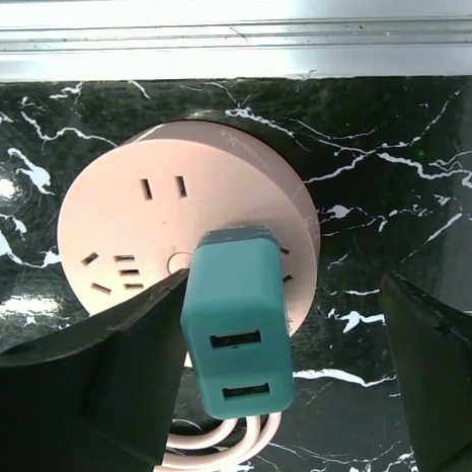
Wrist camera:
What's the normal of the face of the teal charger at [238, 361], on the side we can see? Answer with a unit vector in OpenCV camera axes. [-0.06, 0.37, -0.93]
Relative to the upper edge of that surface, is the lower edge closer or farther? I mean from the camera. Farther.
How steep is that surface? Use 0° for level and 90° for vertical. 10°.
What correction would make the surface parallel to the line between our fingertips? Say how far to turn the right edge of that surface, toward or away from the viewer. Turn it toward the viewer by 4°.
